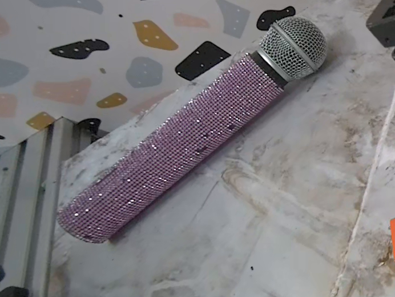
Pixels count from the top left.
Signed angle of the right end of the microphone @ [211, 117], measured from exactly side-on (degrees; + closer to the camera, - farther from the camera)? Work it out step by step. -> Ends: right [315, 25]; left [76, 237]
Axis, left to right (right, down, forward): x=0.65, y=-0.71, z=-0.27
Result: 13
